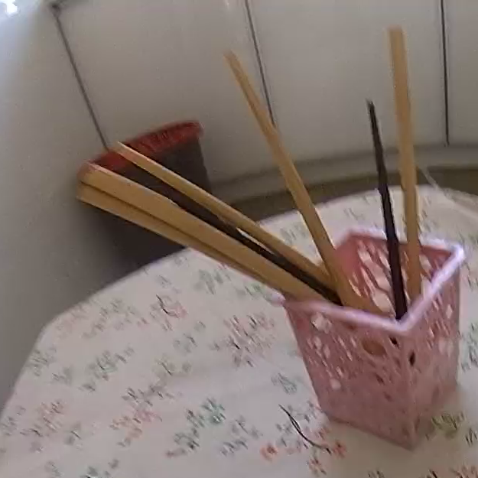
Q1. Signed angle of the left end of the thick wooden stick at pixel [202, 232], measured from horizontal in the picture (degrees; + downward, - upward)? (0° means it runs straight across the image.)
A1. -30

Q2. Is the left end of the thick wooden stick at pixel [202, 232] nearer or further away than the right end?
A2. Nearer

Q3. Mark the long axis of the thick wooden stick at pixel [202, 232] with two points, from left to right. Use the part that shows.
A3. [83, 168] and [318, 305]

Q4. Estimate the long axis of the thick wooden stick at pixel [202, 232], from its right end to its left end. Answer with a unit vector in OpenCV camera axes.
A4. x=-0.79, y=-0.53, z=-0.31

